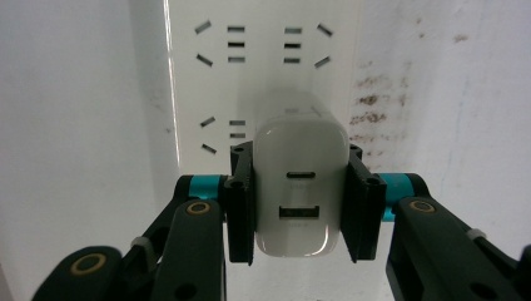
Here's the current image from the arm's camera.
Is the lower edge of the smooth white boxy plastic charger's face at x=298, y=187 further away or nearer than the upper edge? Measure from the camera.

Further away.

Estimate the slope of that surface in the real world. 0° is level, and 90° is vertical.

4°.

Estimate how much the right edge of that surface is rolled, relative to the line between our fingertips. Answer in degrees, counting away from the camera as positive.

0

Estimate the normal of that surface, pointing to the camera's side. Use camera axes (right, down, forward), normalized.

[0.01, 0.29, -0.96]

